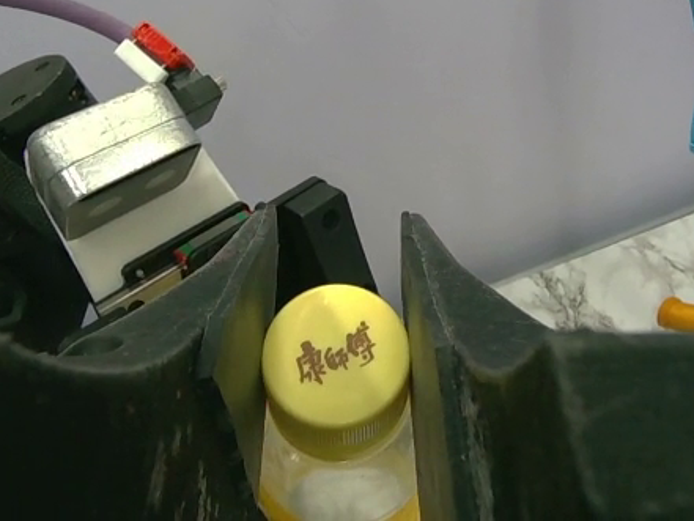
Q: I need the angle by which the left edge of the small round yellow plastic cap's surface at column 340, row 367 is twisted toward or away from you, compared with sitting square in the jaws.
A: 0 degrees.
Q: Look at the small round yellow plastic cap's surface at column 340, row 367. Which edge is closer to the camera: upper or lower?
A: The lower edge.
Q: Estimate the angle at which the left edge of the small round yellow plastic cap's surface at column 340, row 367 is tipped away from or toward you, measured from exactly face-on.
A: Away from me by 4 degrees.
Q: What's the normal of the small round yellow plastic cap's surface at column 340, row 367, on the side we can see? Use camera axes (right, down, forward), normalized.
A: [-0.05, -0.46, -0.89]
